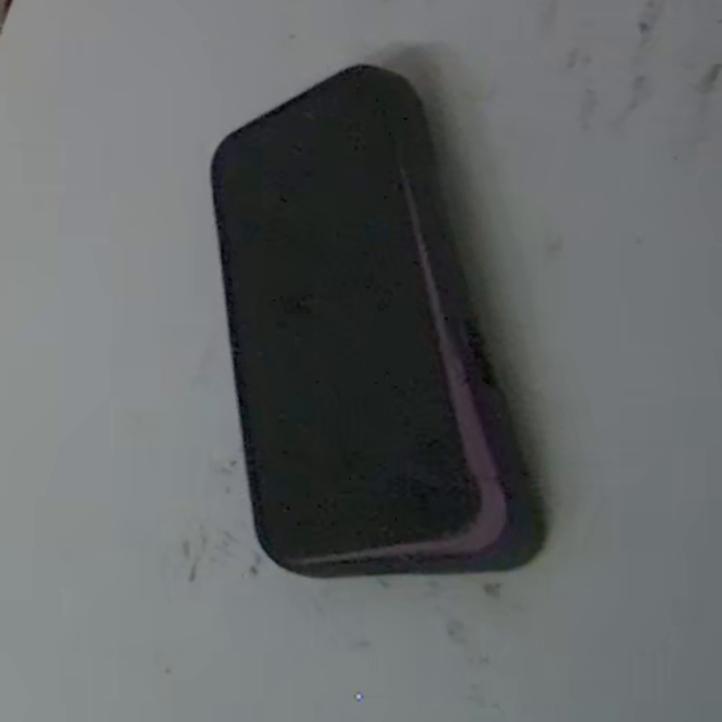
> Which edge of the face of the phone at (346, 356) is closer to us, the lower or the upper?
lower
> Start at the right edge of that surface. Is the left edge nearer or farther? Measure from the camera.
farther
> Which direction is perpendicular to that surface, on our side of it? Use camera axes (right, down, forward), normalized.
[-0.68, -0.29, -0.67]
